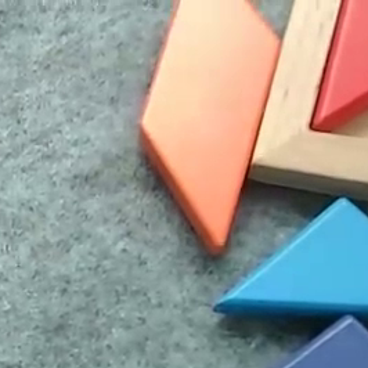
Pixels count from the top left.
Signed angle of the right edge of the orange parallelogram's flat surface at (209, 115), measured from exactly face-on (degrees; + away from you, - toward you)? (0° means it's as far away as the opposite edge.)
6

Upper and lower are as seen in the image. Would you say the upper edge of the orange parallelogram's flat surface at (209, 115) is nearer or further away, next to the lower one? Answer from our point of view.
Further away.

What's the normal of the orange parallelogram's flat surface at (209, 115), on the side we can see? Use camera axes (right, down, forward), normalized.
x=0.06, y=-0.38, z=-0.92

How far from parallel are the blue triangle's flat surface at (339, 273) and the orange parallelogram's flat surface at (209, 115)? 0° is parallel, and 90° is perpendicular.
2°.

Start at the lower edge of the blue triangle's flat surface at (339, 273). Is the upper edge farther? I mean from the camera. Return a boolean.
True

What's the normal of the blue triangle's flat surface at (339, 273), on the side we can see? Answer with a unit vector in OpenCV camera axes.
x=0.04, y=-0.41, z=-0.91

